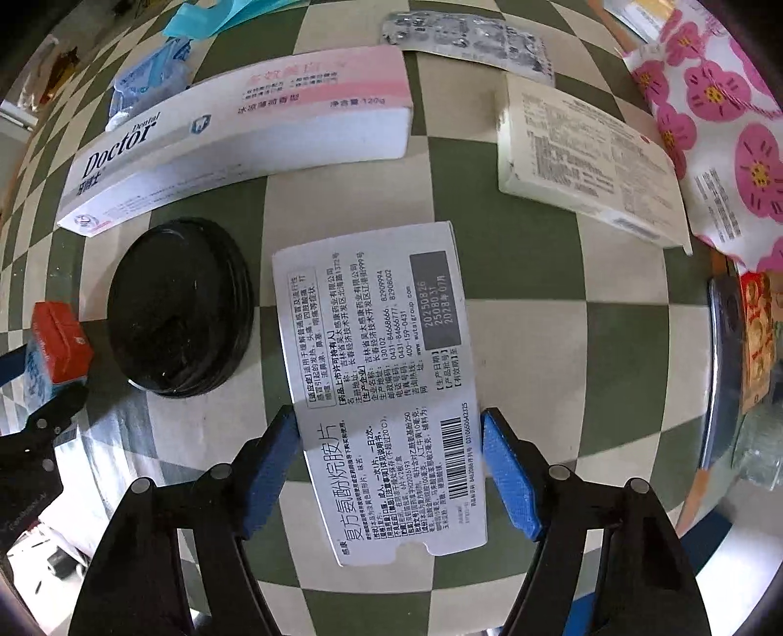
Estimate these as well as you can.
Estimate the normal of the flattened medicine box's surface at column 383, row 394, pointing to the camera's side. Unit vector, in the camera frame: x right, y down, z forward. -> (0.03, -0.04, -1.00)
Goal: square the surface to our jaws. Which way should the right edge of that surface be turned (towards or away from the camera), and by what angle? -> turn it towards the camera by 1°
